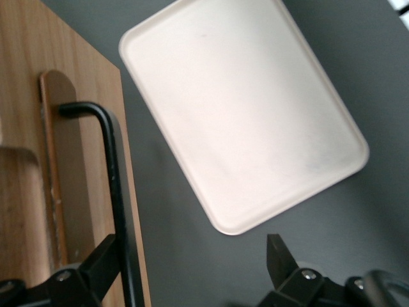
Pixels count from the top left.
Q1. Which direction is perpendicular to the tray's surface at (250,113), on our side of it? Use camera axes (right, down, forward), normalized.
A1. x=-0.10, y=-0.01, z=-1.00

